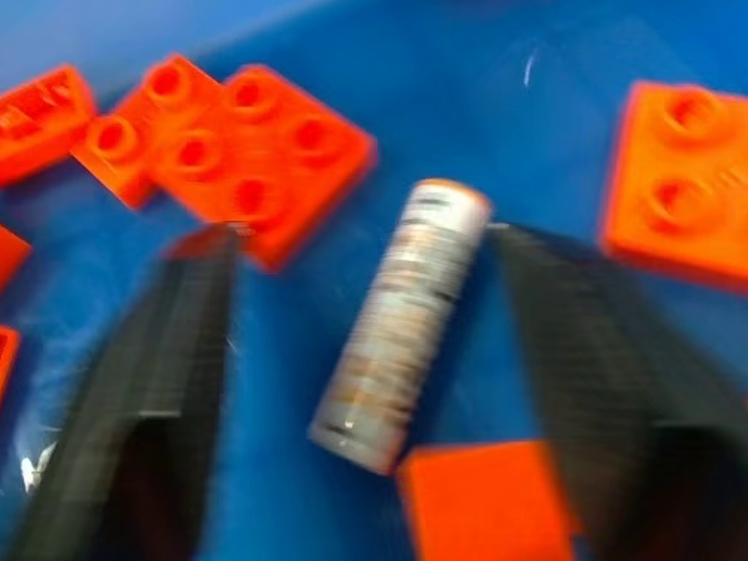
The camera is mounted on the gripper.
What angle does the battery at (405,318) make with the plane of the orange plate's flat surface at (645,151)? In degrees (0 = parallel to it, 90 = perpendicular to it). 1°
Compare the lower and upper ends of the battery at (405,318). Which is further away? the upper end
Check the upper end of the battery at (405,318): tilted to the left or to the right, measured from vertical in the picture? to the right
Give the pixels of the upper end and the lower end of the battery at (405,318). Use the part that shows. (458,183) and (348,459)
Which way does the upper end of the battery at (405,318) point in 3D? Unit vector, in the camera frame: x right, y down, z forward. (0.38, -0.89, 0.25)
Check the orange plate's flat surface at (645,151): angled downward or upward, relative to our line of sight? upward
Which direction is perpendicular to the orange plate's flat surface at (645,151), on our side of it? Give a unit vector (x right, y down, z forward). (-0.07, -0.32, -0.95)
